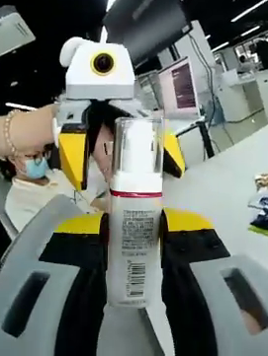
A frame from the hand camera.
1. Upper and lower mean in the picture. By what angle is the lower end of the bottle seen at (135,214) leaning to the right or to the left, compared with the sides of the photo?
Left by 2°.
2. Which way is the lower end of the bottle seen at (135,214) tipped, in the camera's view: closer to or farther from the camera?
Farther.
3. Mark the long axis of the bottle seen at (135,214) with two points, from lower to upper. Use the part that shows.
(131,307) and (138,118)
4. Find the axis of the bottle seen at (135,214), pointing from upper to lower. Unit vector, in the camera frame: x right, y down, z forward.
[-0.03, 0.98, 0.18]
